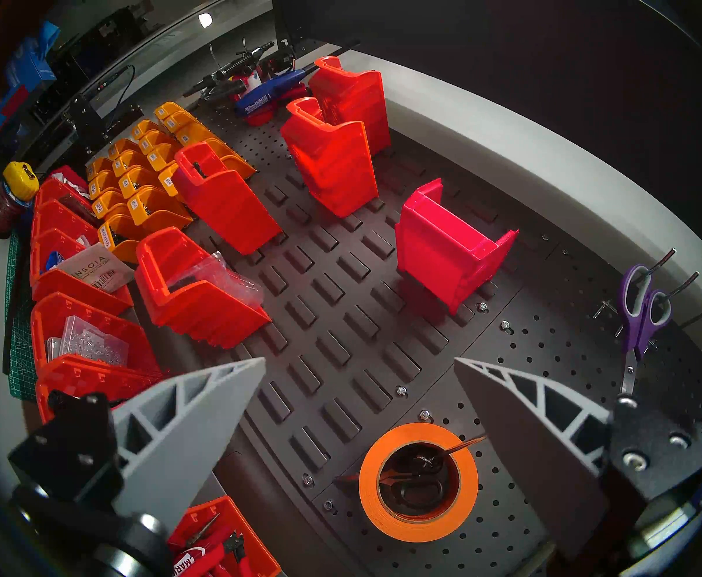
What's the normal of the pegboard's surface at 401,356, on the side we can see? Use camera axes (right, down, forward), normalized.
x=-0.18, y=-0.41, z=-0.89
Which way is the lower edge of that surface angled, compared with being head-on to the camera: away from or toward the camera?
toward the camera
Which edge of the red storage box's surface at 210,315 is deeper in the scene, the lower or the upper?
the lower edge
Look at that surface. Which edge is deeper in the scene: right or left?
the right edge
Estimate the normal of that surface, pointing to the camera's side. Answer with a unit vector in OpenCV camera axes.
x=0.56, y=0.73, z=-0.39
